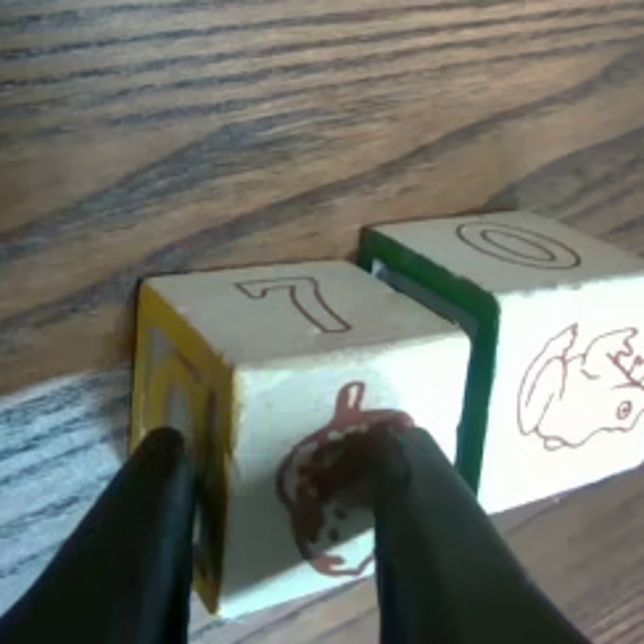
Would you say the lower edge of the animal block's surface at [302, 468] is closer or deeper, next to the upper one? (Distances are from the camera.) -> Deeper
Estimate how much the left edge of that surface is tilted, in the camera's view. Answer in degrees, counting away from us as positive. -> -31
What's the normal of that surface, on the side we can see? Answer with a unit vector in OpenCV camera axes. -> x=0.48, y=0.30, z=-0.82
